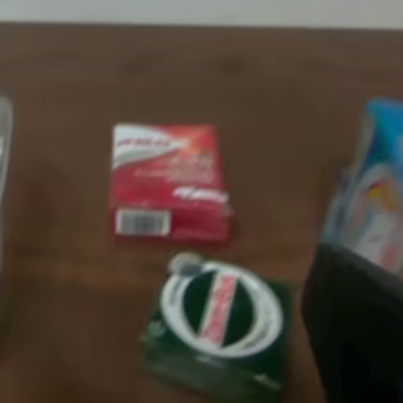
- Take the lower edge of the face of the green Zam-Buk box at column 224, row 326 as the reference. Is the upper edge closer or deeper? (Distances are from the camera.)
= Deeper.
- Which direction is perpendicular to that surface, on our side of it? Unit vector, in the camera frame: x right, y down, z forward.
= (0.11, -0.73, -0.67)
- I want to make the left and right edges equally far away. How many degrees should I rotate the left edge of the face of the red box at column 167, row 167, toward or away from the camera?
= Turn it away from the camera by 5 degrees.
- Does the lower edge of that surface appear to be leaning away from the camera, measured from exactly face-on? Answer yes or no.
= No.
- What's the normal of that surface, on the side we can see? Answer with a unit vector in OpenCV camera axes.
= (0.08, -0.76, -0.64)
